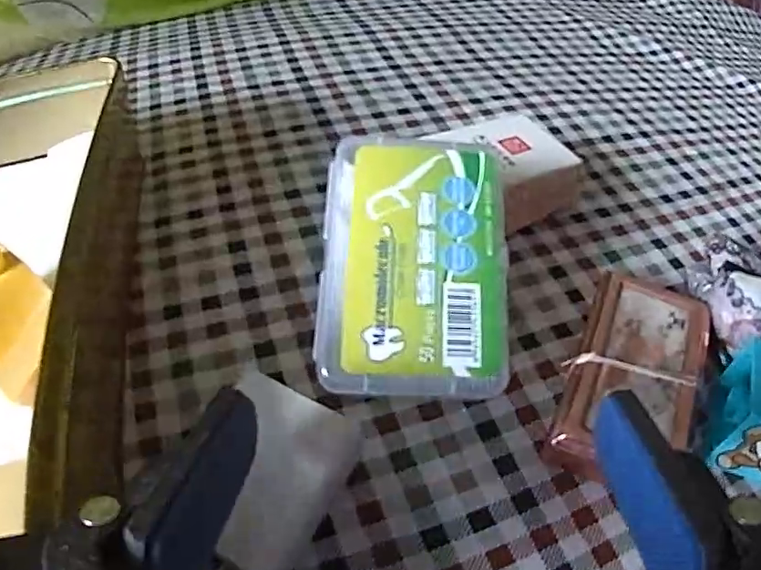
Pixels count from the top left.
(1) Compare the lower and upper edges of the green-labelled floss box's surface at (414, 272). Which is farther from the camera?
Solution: Upper
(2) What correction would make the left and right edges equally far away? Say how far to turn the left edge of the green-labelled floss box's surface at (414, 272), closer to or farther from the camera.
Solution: Turn it 4° farther from the camera
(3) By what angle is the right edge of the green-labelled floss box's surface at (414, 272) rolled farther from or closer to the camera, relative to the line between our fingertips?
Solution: 4° farther
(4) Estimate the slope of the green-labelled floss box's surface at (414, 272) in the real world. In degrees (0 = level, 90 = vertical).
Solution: 22°
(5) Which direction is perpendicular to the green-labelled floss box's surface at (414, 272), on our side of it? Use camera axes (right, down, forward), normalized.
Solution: [0.02, -0.32, -0.95]
